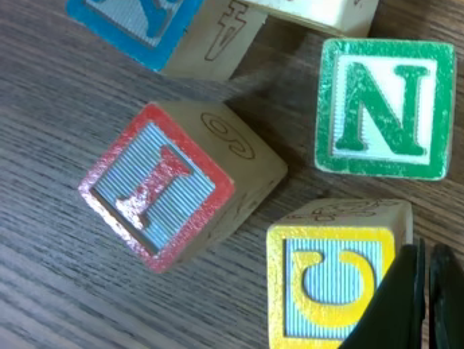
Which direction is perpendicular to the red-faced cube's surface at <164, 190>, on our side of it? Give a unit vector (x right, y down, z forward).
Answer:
x=-0.50, y=0.14, z=-0.86
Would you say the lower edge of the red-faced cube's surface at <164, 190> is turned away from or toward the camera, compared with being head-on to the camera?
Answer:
Away.
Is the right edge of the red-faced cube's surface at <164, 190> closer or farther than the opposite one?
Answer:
Closer.
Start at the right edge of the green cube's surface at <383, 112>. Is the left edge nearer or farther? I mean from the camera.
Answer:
Farther.
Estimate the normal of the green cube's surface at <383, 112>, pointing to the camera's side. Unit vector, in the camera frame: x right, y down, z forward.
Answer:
x=-0.49, y=0.13, z=-0.86
